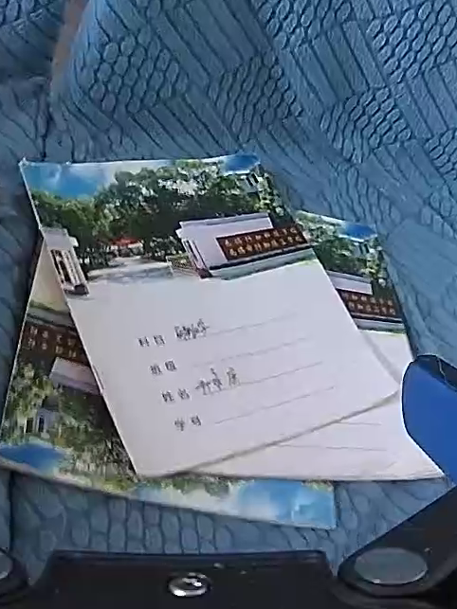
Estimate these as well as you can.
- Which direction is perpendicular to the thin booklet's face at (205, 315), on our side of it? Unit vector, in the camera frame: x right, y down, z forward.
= [0.39, -0.54, -0.74]
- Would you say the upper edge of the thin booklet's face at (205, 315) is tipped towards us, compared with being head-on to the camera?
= No.
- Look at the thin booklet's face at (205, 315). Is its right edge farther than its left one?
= Yes.
